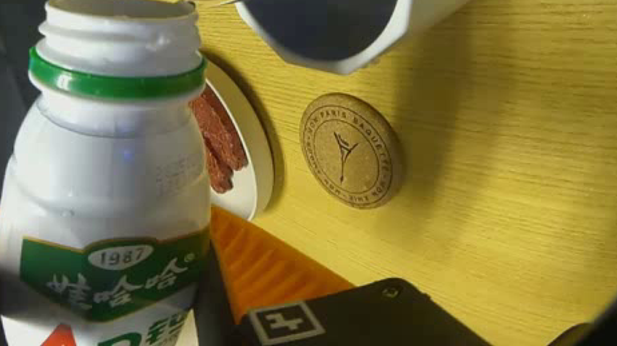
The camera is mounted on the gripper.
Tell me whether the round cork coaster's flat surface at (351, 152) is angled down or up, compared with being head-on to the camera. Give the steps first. Normal (right, down, forward): (-0.75, 0.40, -0.53)
Result: down
